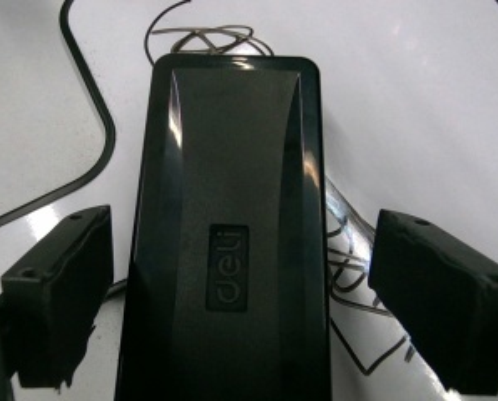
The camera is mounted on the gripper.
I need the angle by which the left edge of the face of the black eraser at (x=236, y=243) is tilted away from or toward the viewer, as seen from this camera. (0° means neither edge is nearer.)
3 degrees toward the viewer
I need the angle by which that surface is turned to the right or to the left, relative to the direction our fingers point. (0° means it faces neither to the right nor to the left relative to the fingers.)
3 degrees to the left
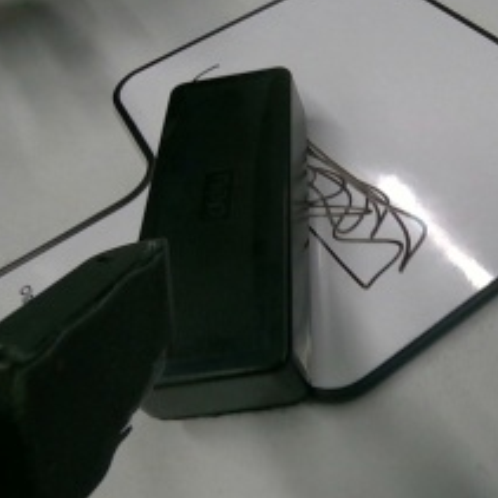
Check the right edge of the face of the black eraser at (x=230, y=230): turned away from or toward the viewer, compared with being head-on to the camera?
Toward the viewer
